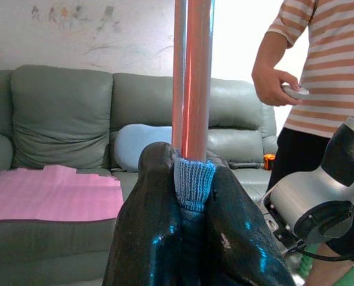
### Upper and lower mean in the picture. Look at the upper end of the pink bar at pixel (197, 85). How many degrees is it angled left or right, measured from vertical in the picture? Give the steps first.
Ends: upper (202, 0); lower (192, 160)
Result: 3° right

